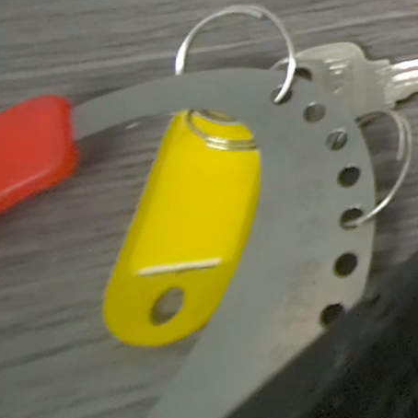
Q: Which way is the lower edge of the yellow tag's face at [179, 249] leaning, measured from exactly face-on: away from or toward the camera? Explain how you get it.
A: Normal (right, down, forward): [-0.46, -0.27, -0.85]
Result: Toward.
